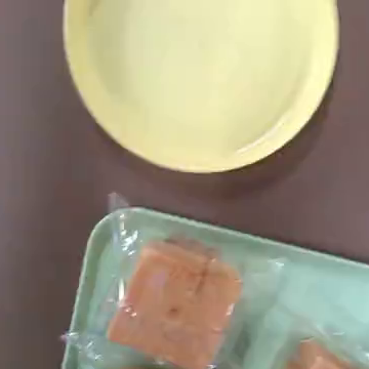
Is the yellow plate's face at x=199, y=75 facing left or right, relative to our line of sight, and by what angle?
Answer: 0°
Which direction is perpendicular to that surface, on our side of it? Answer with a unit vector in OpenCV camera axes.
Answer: [-0.03, -0.04, -1.00]
